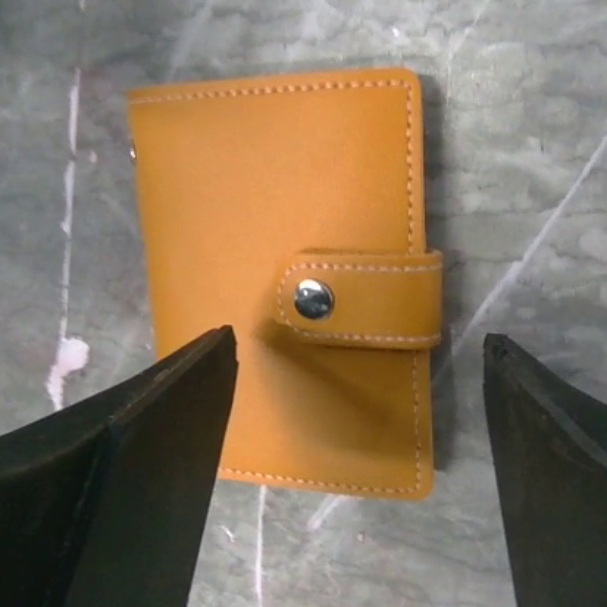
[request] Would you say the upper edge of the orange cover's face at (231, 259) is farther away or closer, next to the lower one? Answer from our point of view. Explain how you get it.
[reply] Normal (right, down, forward): [-0.42, 0.24, -0.87]
Result: closer
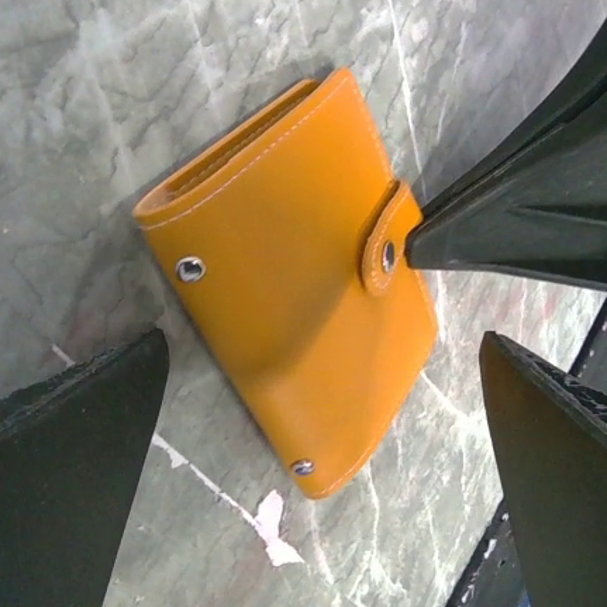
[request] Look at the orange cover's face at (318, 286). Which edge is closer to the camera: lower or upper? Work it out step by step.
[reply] Normal (right, down, forward): [0.67, 0.18, -0.72]
Result: the upper edge
